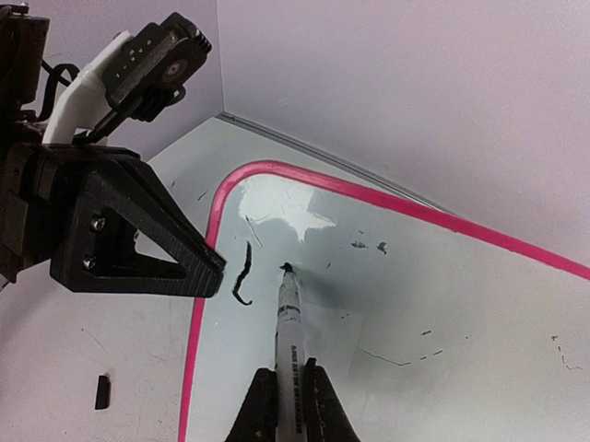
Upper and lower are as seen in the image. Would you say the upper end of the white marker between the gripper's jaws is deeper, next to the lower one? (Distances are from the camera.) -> yes
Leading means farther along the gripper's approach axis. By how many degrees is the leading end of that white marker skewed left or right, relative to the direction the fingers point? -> 0°
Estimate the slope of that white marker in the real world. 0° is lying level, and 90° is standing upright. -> 22°
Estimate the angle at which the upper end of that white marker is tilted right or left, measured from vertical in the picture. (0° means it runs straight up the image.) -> 0°
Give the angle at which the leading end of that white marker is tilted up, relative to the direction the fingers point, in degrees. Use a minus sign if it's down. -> 1
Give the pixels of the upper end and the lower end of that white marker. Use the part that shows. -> (289, 263) and (290, 441)
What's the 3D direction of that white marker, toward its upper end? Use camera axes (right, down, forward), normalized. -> [-0.02, -0.46, 0.89]
